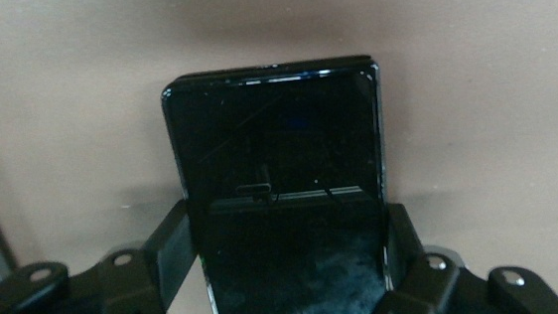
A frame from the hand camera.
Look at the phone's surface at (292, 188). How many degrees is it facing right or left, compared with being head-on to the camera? 2 deg left.
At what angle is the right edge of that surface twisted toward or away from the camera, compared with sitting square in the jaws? 1 deg away from the camera.
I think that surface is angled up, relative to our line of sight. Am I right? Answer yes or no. No.
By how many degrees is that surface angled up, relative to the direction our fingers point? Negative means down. -8
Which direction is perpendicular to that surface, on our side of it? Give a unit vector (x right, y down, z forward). (-0.07, 0.44, -0.89)
